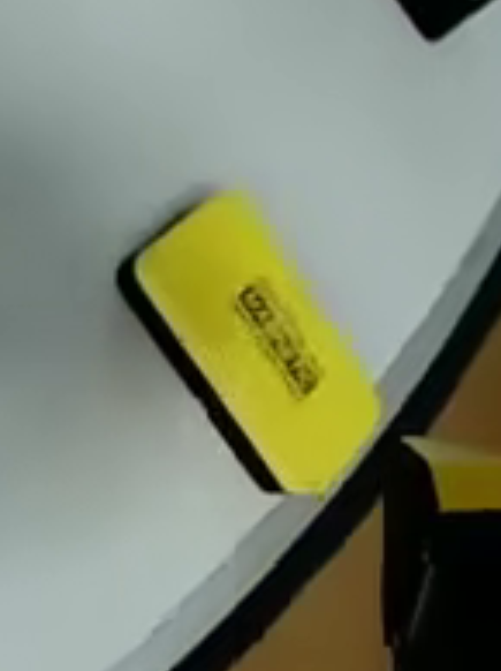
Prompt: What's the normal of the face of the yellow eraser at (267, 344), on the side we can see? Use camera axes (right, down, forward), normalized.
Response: x=0.50, y=-0.11, z=-0.86

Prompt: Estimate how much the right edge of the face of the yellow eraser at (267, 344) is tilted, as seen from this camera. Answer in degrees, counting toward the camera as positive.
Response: -31

